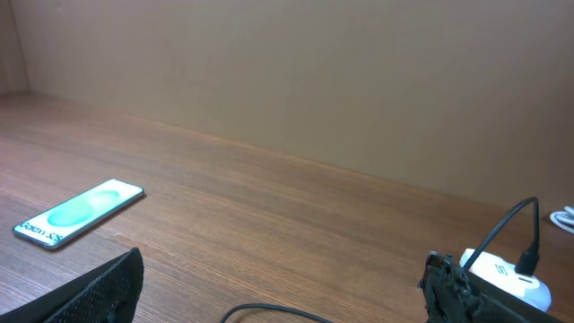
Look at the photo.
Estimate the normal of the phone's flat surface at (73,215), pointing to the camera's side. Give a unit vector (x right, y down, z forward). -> (0.14, -0.90, -0.42)
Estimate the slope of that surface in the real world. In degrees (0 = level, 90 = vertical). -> 1 degree
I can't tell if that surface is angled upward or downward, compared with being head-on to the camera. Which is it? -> Upward
